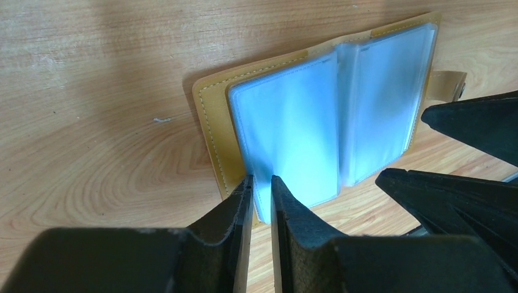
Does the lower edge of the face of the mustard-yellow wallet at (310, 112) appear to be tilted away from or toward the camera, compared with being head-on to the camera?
away from the camera
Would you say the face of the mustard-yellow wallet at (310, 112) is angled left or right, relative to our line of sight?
right
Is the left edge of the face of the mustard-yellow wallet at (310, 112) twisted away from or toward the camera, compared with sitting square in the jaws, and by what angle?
24° toward the camera
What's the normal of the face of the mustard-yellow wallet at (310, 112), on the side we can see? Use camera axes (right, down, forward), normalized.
x=0.40, y=0.41, z=-0.82
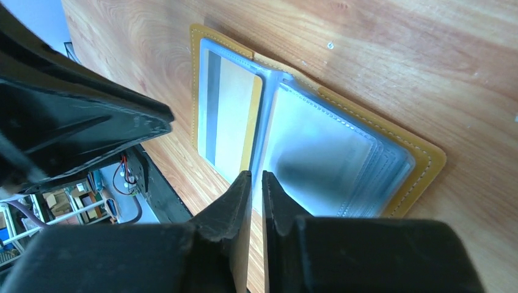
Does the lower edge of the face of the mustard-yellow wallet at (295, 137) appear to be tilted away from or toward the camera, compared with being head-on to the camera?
away from the camera
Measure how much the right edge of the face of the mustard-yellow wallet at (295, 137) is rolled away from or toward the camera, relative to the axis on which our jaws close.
46° toward the camera
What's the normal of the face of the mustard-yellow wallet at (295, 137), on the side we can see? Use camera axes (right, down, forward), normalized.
x=-0.72, y=0.32, z=-0.62
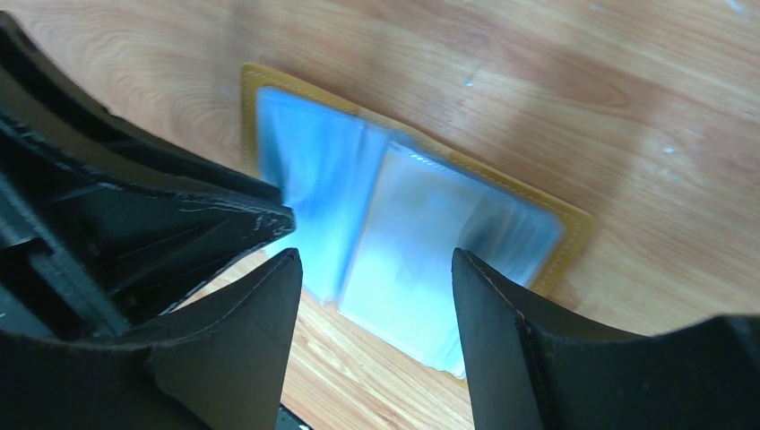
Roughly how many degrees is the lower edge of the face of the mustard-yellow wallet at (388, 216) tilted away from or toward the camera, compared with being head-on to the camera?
21° away from the camera
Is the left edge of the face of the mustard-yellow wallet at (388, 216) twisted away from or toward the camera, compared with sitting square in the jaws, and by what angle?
26° away from the camera
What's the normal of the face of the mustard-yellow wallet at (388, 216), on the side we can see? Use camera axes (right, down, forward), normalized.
x=-0.44, y=0.32, z=-0.84
